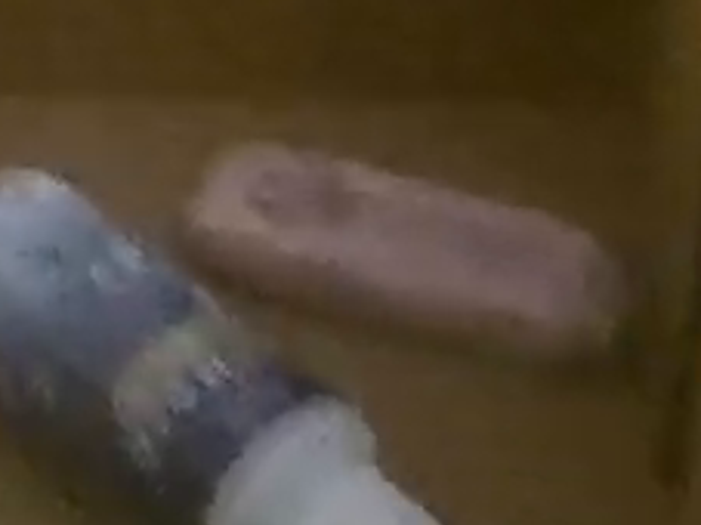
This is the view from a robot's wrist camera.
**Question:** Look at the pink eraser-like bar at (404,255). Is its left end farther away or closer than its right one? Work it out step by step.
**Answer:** Ends: left (178,198); right (631,312)
Axis, right to left (right, down, forward): [-0.93, -0.24, 0.29]
Result: Farther away

